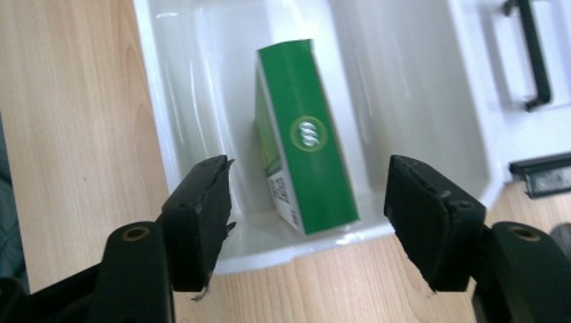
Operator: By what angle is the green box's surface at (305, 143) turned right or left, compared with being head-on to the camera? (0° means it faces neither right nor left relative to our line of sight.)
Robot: 7° right
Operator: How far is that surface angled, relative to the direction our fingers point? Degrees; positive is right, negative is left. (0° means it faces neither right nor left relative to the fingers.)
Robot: 3
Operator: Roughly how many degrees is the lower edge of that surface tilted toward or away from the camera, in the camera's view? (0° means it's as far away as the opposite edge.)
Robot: 6° toward
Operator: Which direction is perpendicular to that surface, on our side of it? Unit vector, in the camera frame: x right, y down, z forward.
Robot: (0.05, -0.05, -1.00)
